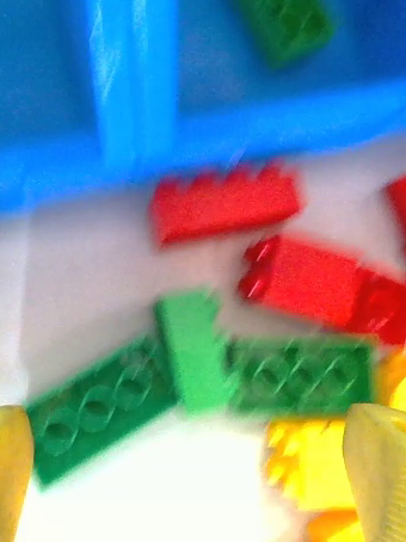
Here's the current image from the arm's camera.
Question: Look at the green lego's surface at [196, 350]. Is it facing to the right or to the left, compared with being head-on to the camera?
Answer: right

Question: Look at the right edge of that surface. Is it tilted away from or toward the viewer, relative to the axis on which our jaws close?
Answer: away

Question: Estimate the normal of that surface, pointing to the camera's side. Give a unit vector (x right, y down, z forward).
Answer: [0.22, -0.12, -0.97]

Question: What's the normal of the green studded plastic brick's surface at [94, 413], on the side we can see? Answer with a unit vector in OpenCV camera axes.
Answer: [0.23, -0.19, -0.96]

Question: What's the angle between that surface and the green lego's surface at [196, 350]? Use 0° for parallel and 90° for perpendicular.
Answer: 4°

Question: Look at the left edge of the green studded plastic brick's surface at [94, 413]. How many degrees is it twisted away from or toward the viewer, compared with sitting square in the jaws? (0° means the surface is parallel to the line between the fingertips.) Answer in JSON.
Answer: {"direction": "toward", "degrees": 11}

